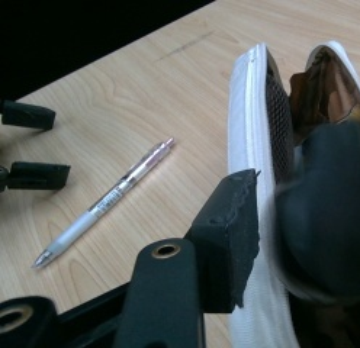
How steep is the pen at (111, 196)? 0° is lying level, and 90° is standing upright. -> 0°
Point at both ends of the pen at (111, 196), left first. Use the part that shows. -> (35, 268) and (173, 138)
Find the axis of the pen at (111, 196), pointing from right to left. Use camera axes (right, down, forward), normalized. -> x=-0.65, y=0.72, z=-0.25
